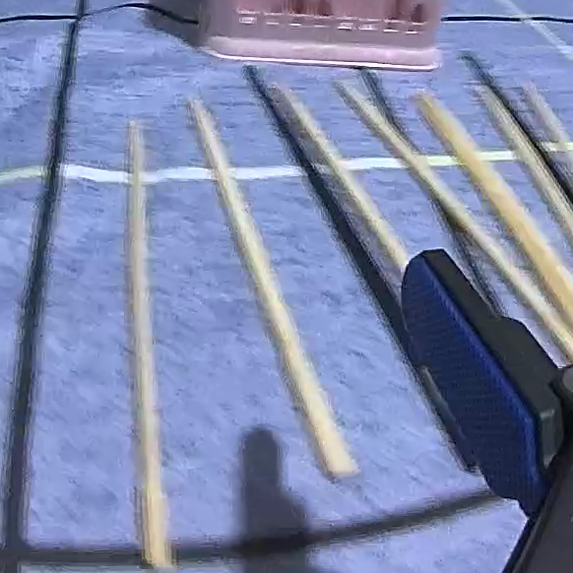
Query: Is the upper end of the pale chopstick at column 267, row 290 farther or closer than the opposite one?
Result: farther
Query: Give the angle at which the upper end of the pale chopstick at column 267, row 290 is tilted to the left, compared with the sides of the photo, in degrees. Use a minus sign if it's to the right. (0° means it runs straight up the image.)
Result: 21
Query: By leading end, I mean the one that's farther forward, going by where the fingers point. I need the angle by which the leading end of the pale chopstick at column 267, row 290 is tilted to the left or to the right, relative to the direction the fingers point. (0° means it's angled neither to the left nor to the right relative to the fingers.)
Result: to the left by 11 degrees
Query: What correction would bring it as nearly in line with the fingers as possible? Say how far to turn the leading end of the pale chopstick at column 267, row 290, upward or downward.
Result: turn it downward by 17 degrees
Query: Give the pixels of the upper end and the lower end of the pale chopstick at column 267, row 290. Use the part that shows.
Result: column 193, row 99 and column 340, row 478
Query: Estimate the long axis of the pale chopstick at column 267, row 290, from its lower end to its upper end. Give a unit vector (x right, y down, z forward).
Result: [-0.32, -0.76, 0.56]
